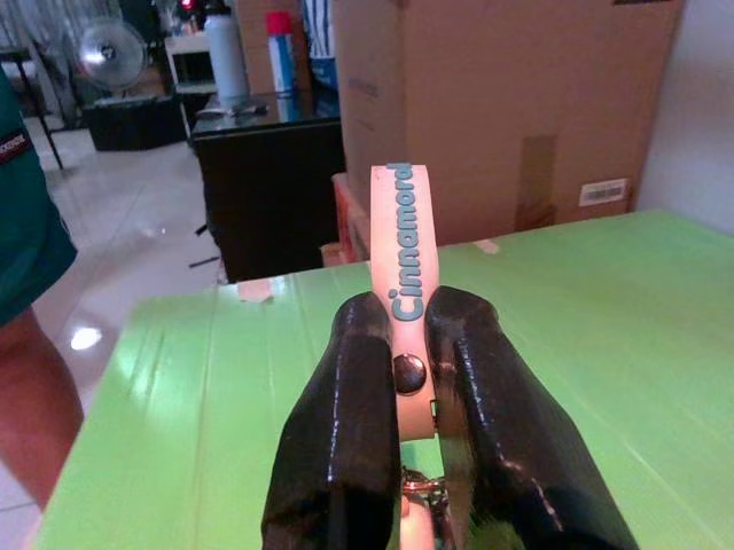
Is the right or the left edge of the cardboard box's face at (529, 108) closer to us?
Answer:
The left edge.
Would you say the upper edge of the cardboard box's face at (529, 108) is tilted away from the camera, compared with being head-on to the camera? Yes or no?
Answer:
No.
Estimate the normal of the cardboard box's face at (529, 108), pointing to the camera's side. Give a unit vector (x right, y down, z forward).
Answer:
[0.26, 0.46, -0.85]
